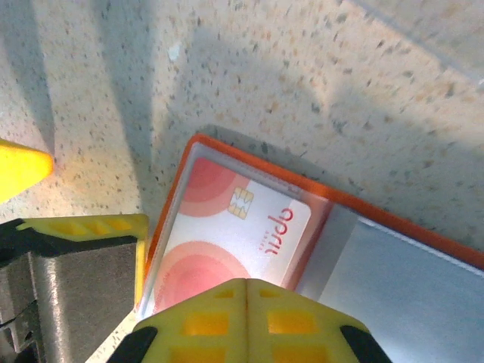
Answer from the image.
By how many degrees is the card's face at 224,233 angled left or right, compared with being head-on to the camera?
Left by 32°
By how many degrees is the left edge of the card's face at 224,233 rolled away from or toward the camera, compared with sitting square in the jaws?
Away from the camera by 28°
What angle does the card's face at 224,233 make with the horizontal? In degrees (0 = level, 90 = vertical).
2°
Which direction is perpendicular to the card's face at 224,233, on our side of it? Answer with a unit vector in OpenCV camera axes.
[-0.48, 0.04, -0.88]
